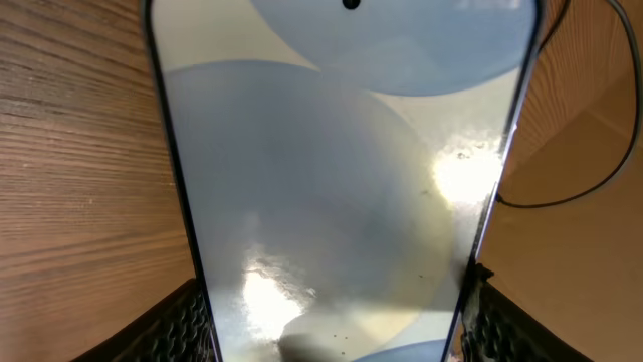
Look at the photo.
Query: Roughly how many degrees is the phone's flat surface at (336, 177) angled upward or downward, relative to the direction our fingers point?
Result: 4 degrees down
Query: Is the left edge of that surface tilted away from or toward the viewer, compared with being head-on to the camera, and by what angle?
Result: 3 degrees toward
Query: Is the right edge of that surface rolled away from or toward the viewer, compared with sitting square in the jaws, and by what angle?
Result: 1 degree away
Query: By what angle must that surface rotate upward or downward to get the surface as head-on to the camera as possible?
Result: turn it 29 degrees up
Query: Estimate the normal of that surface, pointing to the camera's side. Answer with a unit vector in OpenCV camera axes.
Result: [0.01, 0.49, -0.87]
